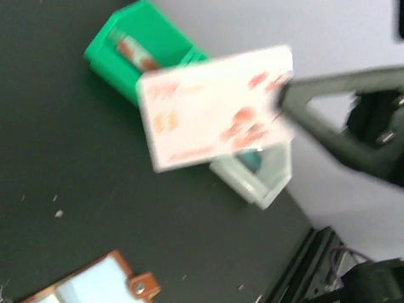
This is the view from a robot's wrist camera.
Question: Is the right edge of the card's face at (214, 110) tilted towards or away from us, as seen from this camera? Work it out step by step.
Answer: Normal (right, down, forward): x=0.17, y=0.20, z=-0.97
Result: away

